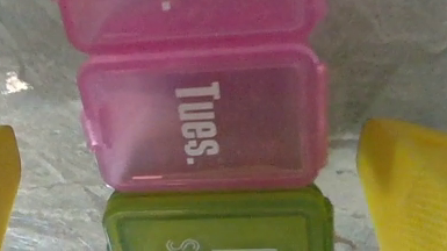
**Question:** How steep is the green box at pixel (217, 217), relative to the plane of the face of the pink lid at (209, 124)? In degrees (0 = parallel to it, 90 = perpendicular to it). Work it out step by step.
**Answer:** Ends: right (333, 216); left (103, 217)
Axis, left to right (right, down, forward): x=1.00, y=-0.04, z=-0.04
Other normal: x=0.00, y=0.62, z=-0.78
Result: 0 degrees.

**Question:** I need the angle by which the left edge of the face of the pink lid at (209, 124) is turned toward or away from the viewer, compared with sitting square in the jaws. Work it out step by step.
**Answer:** Normal (right, down, forward): x=0.00, y=0.62, z=-0.78
Line between the fingertips: x=1.00, y=-0.03, z=0.07
Result: 4 degrees away from the viewer.

